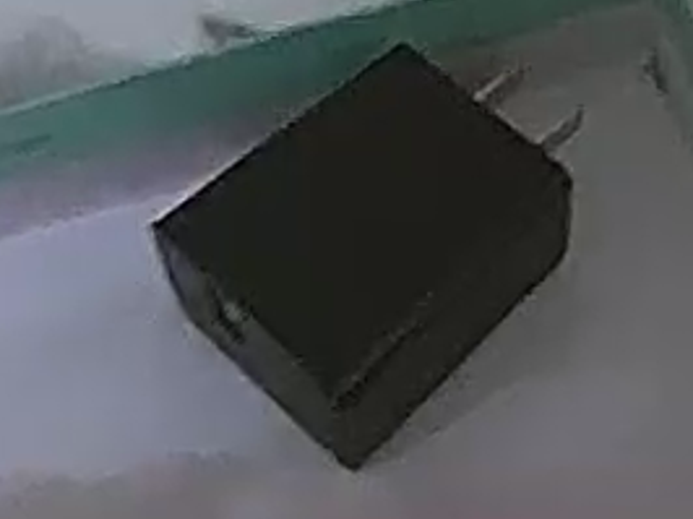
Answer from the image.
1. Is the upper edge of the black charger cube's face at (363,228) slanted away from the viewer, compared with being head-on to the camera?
Yes.
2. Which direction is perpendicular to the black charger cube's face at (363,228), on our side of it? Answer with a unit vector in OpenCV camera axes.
(-0.07, -0.44, -0.90)
